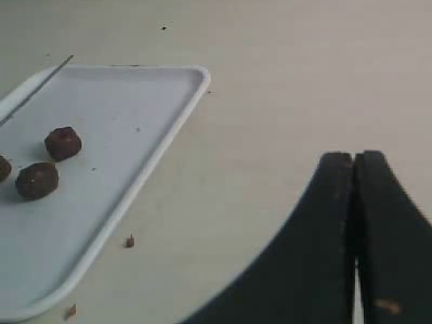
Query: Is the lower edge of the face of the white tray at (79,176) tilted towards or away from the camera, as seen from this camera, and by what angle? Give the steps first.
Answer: Normal (right, down, forward): (-0.19, -0.73, -0.65)
Result: towards by 50°
